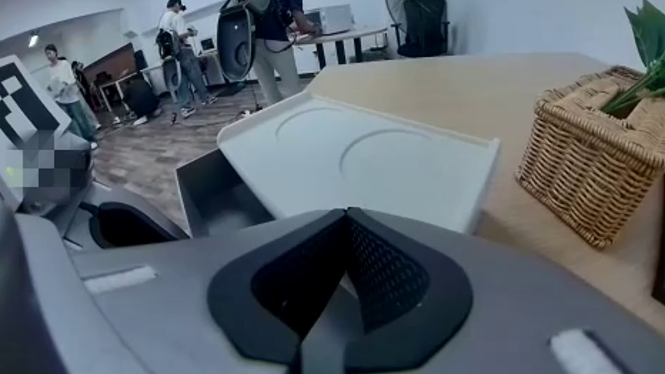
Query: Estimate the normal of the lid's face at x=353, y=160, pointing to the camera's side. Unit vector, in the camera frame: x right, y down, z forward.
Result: x=-0.20, y=-0.68, z=-0.71
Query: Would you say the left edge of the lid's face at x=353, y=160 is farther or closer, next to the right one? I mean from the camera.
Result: Farther
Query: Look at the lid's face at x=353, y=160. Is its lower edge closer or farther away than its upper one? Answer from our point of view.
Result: Closer
